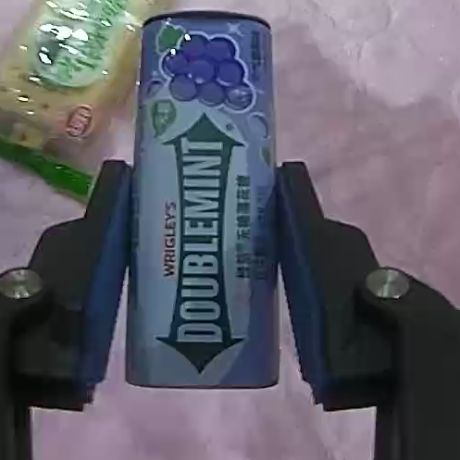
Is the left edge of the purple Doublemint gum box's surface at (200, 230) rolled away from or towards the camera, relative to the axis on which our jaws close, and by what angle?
3 degrees away from the camera
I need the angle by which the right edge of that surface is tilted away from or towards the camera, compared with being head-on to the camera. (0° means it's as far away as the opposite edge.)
3 degrees towards the camera
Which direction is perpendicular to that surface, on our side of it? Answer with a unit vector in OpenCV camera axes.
x=0.01, y=-0.12, z=-0.99
